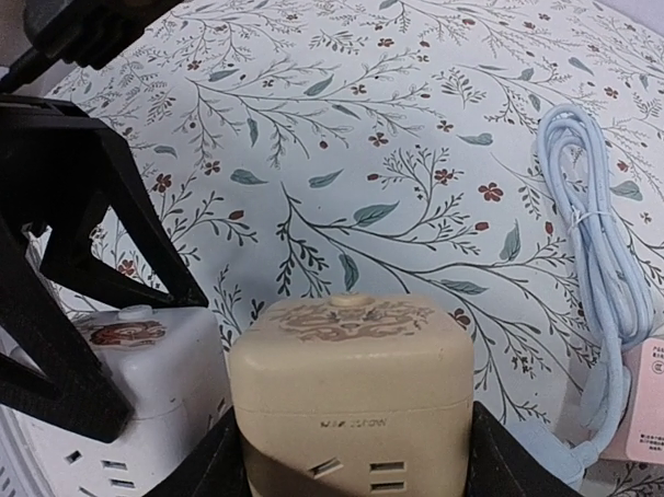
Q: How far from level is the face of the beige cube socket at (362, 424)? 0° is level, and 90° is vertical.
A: 29 degrees
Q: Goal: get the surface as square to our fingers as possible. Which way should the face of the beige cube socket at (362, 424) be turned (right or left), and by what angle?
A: 0 degrees
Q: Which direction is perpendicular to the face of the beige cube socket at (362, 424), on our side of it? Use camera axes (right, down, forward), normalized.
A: x=-0.06, y=0.05, z=-1.00
